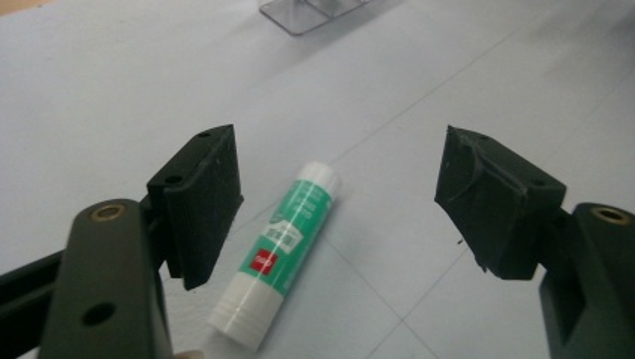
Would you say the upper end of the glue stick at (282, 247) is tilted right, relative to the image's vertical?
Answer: yes
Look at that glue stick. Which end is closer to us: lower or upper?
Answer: lower
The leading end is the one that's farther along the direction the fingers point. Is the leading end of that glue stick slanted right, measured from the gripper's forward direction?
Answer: yes
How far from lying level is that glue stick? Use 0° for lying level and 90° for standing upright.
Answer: 1 deg
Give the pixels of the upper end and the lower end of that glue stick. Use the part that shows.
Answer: (327, 166) and (232, 338)
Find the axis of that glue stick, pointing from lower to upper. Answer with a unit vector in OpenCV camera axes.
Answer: (0.43, -0.77, 0.48)
